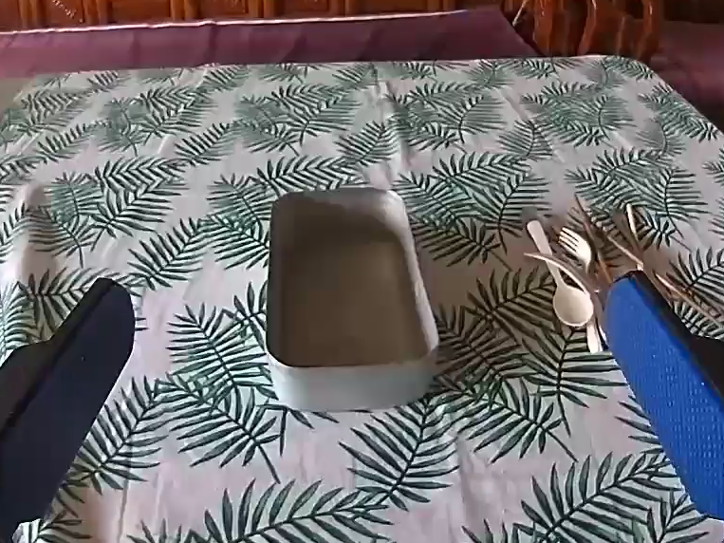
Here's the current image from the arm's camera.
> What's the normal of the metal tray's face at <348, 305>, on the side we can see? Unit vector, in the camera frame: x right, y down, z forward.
[0.00, -0.73, -0.69]
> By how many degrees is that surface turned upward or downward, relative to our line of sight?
Up by 43 deg.
